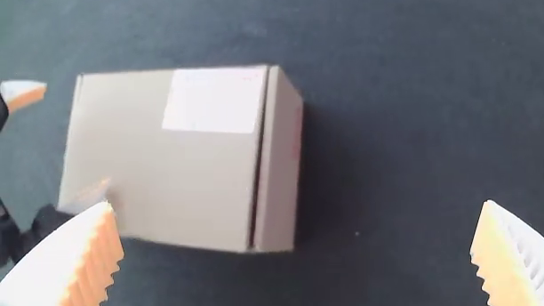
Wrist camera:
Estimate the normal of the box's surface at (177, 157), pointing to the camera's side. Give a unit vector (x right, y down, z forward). [-0.29, -0.21, -0.93]
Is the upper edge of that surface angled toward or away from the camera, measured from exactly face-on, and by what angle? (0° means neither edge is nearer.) Away from the camera by 13 degrees.
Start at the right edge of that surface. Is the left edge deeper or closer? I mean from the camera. Deeper.
